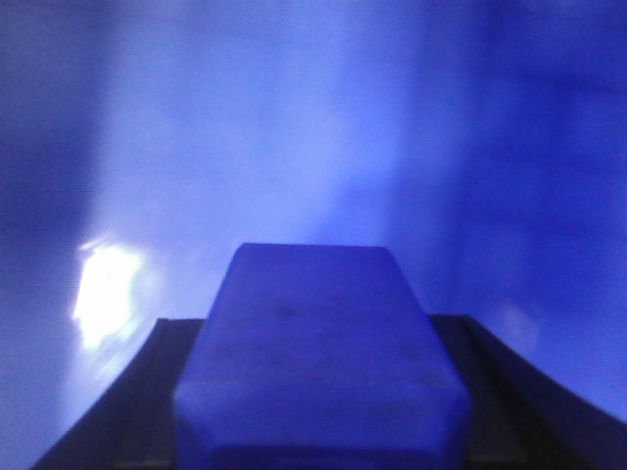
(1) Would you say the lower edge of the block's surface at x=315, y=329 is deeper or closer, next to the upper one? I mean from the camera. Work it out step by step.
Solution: Normal (right, down, forward): [0.00, -0.94, -0.35]
Result: closer
